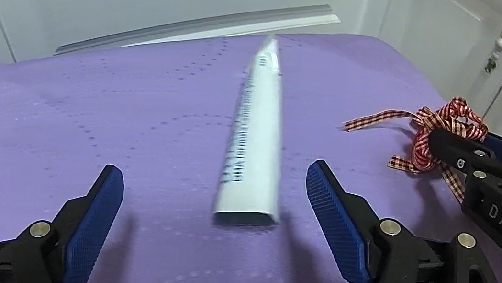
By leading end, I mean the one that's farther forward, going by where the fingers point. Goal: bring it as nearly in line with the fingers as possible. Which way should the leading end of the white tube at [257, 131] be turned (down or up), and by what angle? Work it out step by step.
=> Ends: upper [268, 36]; lower [243, 226]
Axis, lower to upper (right, down, forward): (0.12, -0.82, 0.56)
Fingers: (-0.13, -0.42, 0.90)
Result: Turn it down by 32°
